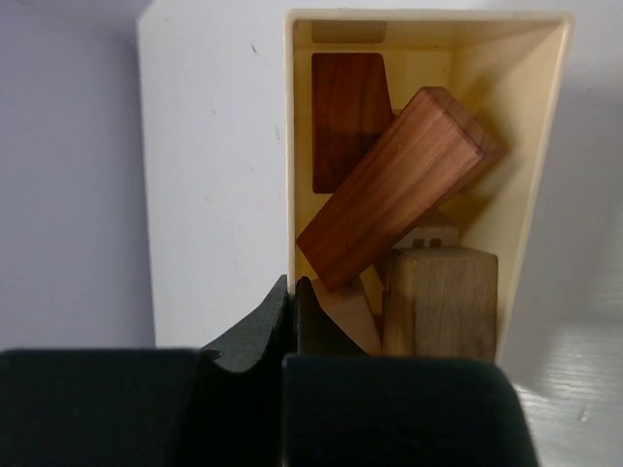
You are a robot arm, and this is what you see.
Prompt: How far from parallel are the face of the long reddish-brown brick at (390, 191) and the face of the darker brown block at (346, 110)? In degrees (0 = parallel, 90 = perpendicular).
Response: 43°

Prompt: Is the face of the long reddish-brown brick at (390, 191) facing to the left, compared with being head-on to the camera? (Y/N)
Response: Y

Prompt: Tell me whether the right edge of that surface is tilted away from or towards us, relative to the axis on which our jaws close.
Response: Towards

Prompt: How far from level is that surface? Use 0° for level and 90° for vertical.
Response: 7°

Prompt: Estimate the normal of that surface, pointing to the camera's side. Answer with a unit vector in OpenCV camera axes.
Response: (-0.69, 0.11, -0.71)

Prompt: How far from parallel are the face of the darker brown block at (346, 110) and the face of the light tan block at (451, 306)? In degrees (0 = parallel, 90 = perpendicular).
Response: 7°

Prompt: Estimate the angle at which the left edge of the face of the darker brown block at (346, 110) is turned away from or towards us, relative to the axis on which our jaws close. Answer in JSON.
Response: {"direction": "away", "degrees": 1}

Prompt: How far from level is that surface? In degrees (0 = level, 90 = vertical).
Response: 46°

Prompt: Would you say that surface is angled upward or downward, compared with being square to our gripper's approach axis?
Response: Up

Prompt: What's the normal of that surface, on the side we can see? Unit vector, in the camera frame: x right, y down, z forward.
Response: (-0.02, 0.14, -0.99)

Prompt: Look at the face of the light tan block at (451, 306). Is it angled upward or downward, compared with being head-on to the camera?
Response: Down

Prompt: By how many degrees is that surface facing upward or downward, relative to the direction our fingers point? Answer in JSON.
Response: {"direction": "up", "degrees": 45}

